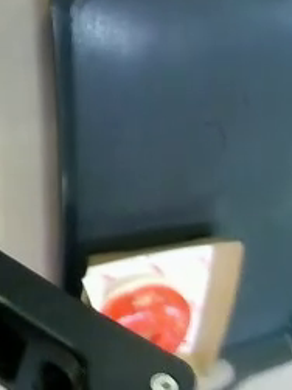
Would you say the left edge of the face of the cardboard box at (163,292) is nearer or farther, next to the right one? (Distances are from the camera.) Nearer
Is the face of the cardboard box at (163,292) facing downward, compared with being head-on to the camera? Yes
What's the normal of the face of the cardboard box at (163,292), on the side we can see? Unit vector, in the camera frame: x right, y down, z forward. (0.37, 0.31, -0.88)
